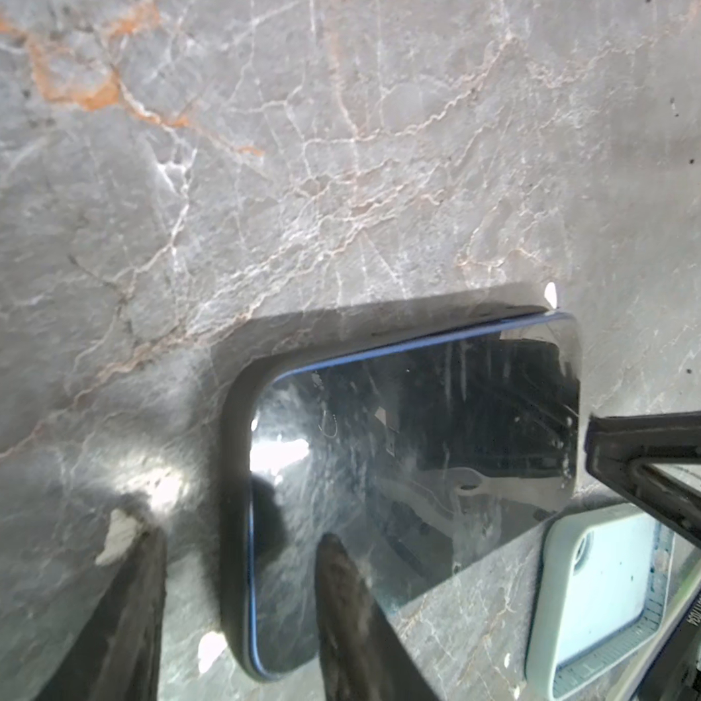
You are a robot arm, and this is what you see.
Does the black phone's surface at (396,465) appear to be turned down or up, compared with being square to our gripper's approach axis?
Up.
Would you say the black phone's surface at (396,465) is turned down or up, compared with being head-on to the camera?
Down.
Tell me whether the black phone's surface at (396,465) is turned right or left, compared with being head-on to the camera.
Right.
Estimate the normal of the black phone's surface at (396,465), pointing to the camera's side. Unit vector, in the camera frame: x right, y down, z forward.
(0.69, 0.15, -0.70)
